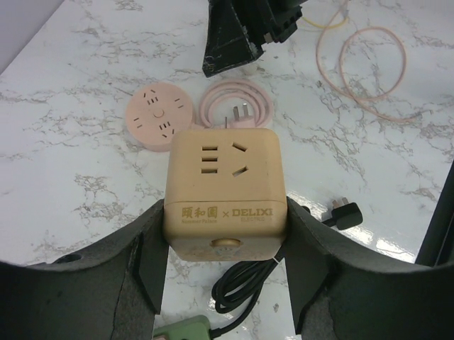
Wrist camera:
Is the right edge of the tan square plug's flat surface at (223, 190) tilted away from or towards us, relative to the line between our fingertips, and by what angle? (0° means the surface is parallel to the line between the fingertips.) 1 deg towards
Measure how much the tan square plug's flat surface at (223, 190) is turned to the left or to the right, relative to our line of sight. 3 deg left
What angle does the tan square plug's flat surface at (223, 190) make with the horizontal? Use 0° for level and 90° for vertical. 16 deg
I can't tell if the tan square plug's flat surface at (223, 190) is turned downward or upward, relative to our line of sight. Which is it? up
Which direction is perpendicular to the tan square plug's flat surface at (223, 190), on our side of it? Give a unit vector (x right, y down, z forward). [-0.03, -0.50, -0.86]
